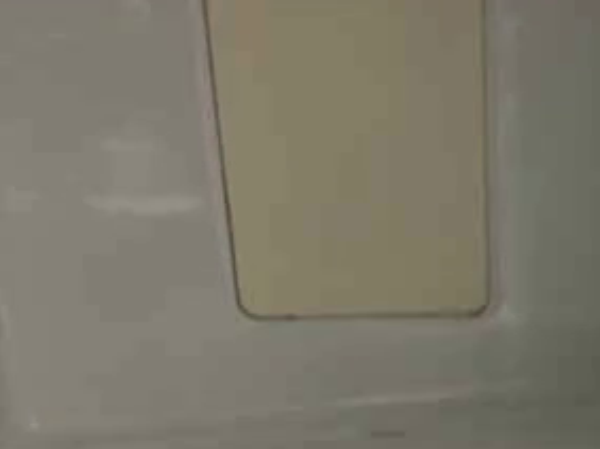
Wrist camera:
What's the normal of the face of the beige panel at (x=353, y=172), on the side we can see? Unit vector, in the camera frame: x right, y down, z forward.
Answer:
(0.09, 0.14, -0.99)
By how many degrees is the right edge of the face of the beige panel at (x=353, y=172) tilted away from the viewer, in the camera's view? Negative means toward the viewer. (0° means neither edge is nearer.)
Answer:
8
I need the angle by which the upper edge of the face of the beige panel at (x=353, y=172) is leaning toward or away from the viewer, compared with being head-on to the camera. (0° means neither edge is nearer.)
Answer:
6 deg toward the viewer
